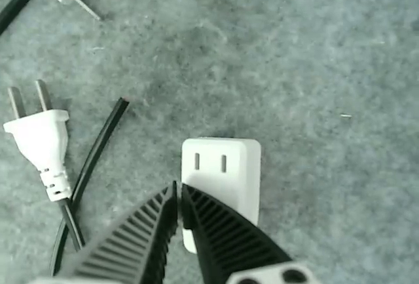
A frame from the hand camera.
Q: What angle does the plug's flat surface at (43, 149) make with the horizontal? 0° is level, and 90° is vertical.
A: 6 degrees.
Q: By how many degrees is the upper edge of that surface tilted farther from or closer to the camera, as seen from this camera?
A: Closer to the camera by 9 degrees.
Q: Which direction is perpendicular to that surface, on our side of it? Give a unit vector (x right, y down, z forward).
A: [0.15, 0.12, -0.98]
